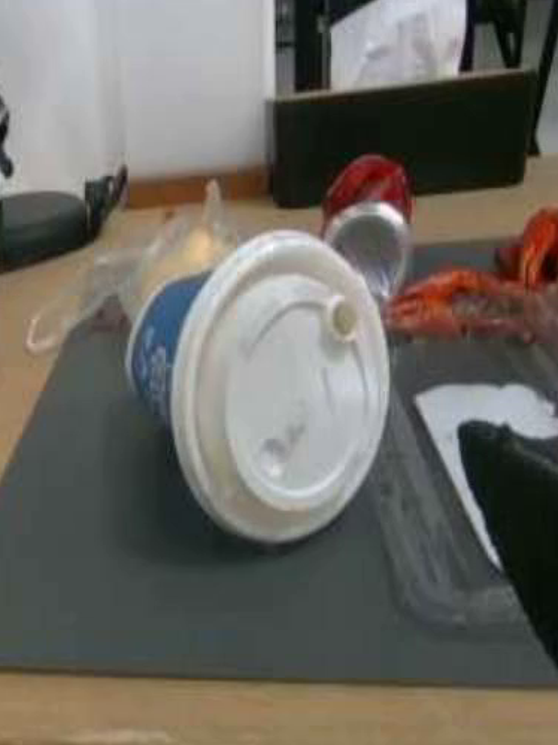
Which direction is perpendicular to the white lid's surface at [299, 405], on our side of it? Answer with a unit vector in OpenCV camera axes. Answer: (0.46, 0.08, -0.88)
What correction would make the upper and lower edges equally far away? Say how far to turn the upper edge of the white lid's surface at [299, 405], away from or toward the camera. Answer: Turn it away from the camera by 7 degrees
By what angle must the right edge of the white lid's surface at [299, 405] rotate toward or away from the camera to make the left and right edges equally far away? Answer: Turn it toward the camera by 29 degrees
